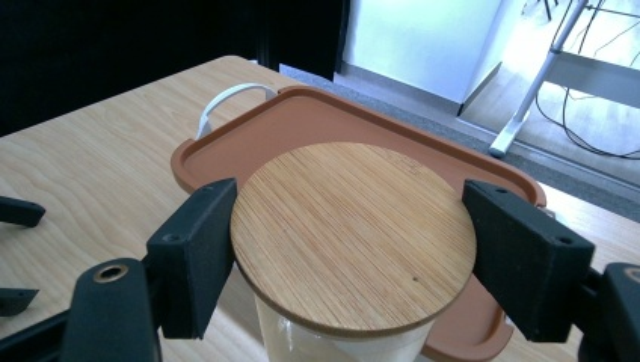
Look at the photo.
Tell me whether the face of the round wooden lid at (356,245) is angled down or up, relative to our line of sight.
Up
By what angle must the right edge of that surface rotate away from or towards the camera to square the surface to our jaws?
0°
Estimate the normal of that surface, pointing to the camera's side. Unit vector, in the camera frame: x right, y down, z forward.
x=0.01, y=-0.74, z=-0.68
